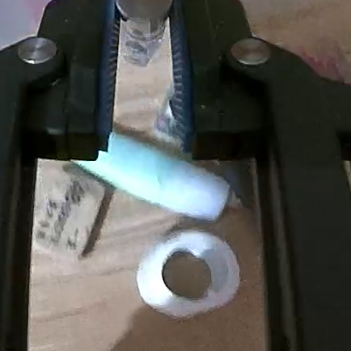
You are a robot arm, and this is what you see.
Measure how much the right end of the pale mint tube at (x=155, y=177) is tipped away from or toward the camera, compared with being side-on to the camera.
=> 0 degrees
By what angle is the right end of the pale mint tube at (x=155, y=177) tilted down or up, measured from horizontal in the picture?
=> 24 degrees down
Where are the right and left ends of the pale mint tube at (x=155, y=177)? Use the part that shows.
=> (x=226, y=205) and (x=86, y=144)
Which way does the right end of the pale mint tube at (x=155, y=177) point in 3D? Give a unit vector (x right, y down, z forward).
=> (0.90, 0.43, 0.04)
